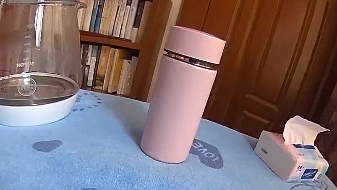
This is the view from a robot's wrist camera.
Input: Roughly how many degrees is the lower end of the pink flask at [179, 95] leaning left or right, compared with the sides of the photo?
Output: left by 16 deg
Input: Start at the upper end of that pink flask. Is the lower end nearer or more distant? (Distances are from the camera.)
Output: more distant
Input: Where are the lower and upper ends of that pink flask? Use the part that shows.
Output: [160, 161] and [198, 30]
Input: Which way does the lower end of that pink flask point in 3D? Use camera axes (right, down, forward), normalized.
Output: x=-0.25, y=0.93, z=0.26
